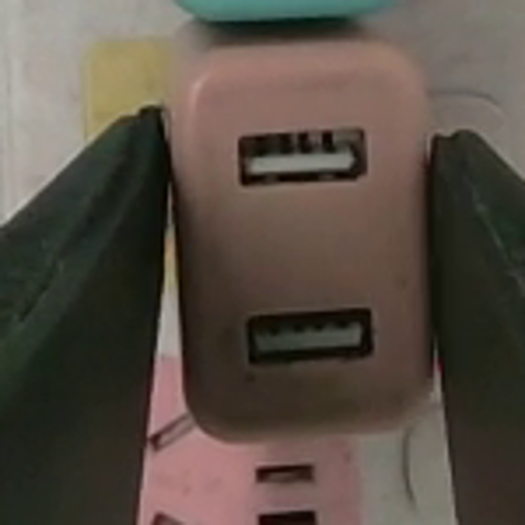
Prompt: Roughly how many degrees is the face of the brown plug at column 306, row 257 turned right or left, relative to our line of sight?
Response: right by 3 degrees

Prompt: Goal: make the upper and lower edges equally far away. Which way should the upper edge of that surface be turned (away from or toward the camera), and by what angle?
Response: turn it away from the camera by 14 degrees

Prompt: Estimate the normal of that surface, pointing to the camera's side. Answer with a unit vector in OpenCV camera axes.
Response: [0.03, 0.25, -0.97]

